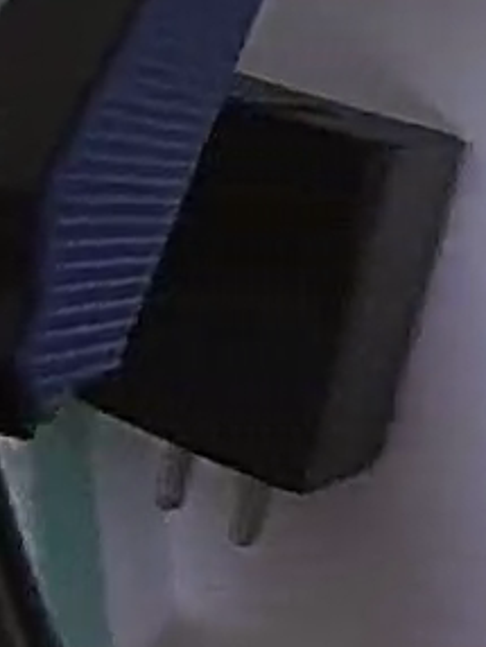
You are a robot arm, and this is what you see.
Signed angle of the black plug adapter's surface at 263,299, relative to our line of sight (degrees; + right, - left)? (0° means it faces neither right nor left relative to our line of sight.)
-25
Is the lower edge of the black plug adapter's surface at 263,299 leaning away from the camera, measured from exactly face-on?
Yes.
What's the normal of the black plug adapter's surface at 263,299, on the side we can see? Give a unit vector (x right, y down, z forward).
[-0.44, 0.15, -0.89]
